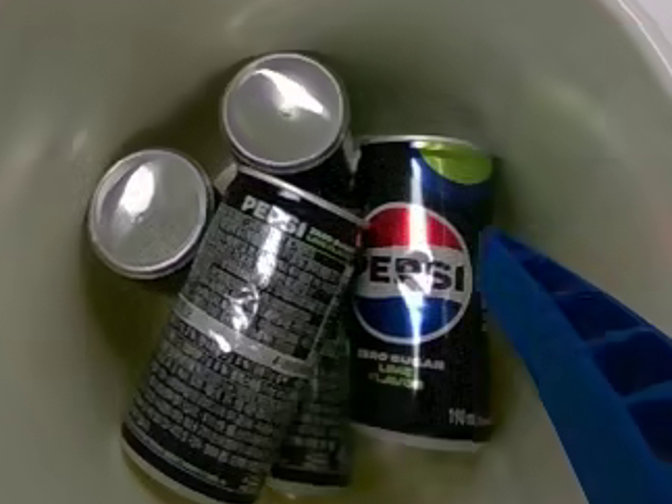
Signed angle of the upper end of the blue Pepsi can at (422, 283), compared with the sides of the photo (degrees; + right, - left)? 1
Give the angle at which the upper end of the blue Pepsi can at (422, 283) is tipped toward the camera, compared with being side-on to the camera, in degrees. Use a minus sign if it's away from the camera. -8
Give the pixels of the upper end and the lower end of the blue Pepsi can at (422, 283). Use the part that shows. (426, 136) and (418, 443)
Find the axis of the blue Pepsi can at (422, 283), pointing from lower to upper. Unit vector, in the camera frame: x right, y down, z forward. [0.09, -0.98, 0.16]
